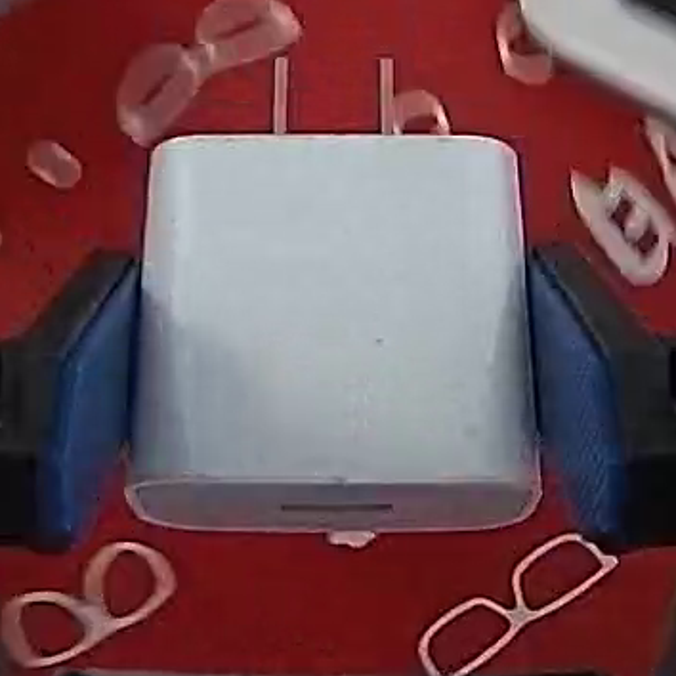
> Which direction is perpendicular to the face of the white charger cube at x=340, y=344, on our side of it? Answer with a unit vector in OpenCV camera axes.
x=-0.03, y=-0.33, z=-0.94
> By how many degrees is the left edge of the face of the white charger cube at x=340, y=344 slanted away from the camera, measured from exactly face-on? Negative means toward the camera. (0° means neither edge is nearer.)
2
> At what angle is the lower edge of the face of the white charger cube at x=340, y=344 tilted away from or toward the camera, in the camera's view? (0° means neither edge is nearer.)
19 deg toward
